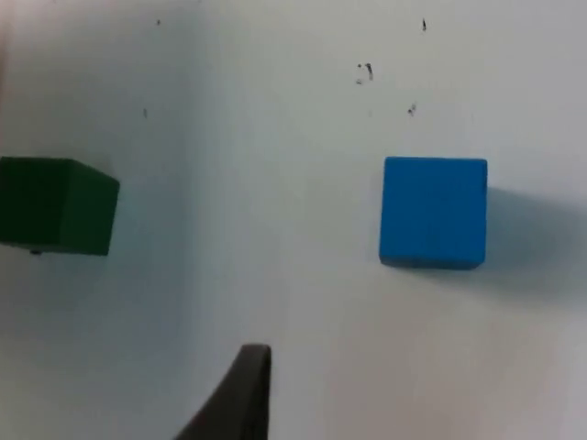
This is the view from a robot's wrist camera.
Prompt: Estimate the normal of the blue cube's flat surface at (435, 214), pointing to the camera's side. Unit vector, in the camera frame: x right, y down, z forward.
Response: (-0.22, -0.22, -0.95)

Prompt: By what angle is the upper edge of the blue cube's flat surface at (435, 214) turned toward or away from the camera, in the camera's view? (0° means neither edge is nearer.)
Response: away from the camera by 13 degrees

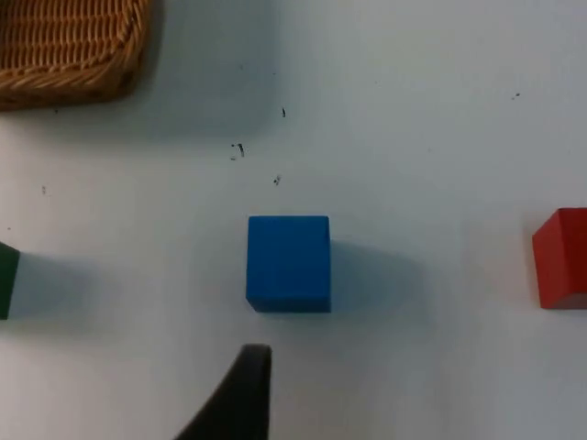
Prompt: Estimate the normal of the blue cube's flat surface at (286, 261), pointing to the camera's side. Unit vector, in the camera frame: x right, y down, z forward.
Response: (-0.11, -0.35, -0.93)

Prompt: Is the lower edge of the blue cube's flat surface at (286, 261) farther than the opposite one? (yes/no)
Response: no

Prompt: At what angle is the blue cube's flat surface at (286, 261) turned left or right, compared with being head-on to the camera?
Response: left by 7 degrees

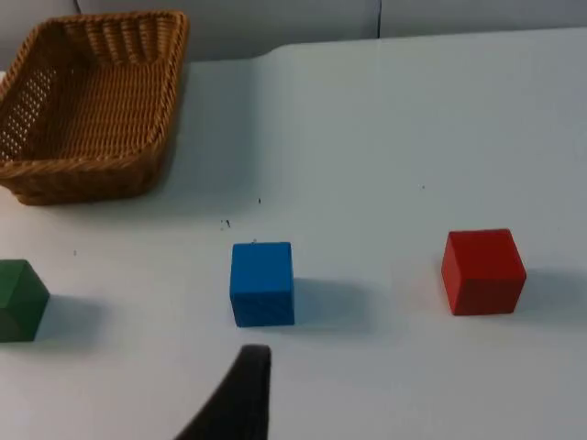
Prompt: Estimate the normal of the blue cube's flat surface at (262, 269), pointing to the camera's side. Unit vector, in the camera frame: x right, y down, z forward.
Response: (-0.08, -0.68, -0.72)

